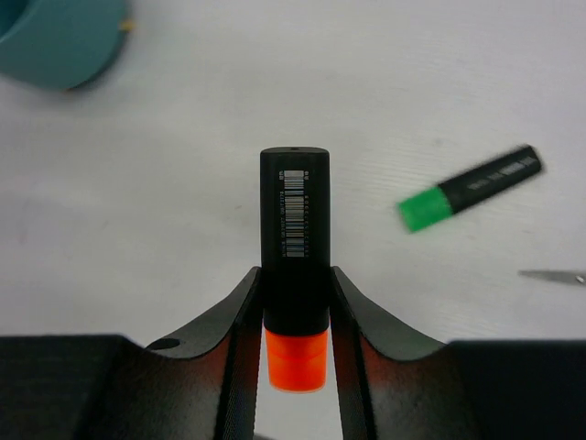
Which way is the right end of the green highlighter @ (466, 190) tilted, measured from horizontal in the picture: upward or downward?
Up.
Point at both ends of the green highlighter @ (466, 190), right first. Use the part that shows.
(538, 156) and (403, 219)
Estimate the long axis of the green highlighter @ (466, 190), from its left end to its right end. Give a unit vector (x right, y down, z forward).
(0.89, -0.43, -0.14)
